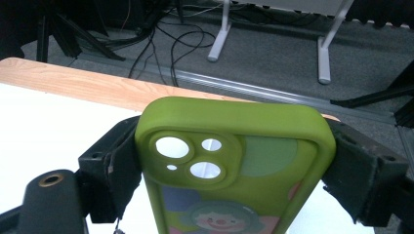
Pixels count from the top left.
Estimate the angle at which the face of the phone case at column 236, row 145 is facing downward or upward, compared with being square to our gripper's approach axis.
18 degrees down.
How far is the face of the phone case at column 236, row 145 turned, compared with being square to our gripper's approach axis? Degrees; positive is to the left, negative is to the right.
3
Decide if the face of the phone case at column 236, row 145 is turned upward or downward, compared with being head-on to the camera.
Down.
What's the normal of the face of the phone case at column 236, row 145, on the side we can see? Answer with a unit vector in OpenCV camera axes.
[-0.05, 0.58, -0.81]
